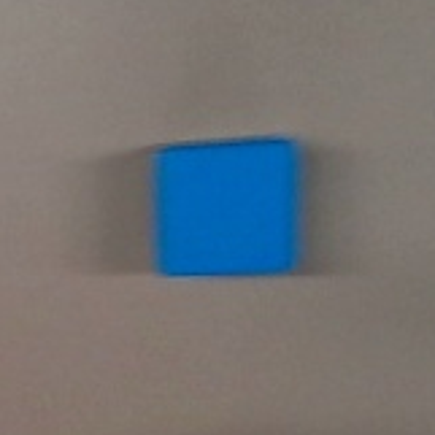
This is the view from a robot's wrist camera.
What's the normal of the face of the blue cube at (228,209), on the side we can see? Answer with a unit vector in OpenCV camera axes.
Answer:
[0.05, 0.12, -0.99]
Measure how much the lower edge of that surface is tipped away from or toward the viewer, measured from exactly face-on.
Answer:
away by 6°
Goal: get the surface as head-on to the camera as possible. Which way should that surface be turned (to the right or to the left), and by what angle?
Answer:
turn it left by 3°
